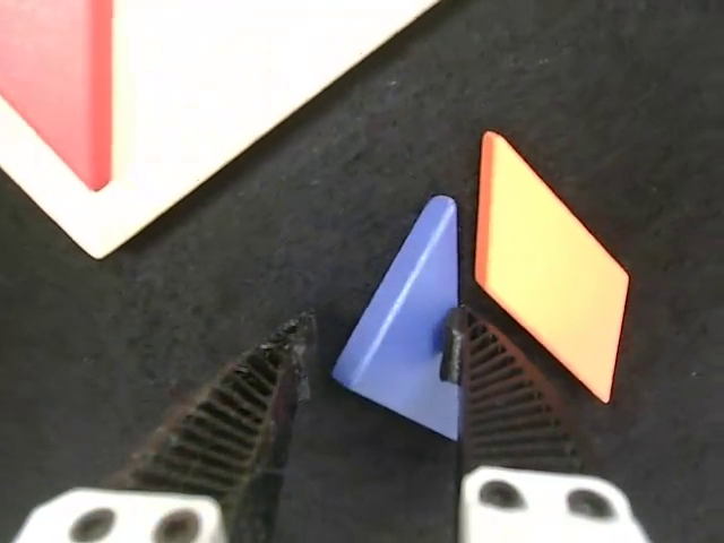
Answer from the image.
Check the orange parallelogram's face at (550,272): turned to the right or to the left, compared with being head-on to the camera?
To the right
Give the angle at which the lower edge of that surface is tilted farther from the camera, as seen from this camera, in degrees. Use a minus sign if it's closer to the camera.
19
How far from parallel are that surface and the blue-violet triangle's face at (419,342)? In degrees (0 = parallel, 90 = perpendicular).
10 degrees
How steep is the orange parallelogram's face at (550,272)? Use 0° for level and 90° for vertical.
12 degrees
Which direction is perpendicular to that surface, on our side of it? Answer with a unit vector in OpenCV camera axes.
(0.26, 0.26, -0.93)
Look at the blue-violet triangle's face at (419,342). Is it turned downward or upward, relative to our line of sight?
Downward
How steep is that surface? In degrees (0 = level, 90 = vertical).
18 degrees
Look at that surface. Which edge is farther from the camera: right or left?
The right edge
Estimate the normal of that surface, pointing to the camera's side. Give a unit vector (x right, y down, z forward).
(0.40, 0.34, -0.85)
